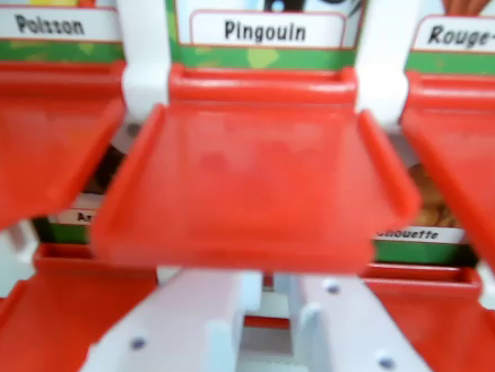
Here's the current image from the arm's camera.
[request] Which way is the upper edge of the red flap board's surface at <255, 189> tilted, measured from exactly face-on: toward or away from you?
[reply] away
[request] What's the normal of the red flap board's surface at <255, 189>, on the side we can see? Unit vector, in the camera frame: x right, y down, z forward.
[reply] (0.03, -0.83, -0.55)
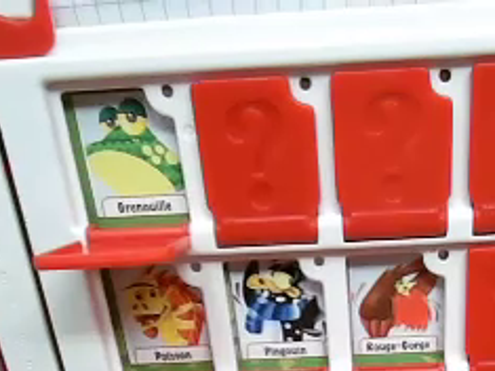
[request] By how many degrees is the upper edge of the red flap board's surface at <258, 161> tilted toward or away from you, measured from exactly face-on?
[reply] toward by 3°
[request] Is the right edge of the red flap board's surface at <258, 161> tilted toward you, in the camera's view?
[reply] yes
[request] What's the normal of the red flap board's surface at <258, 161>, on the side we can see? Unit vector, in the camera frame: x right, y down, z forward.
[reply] (-0.17, 0.08, -0.98)
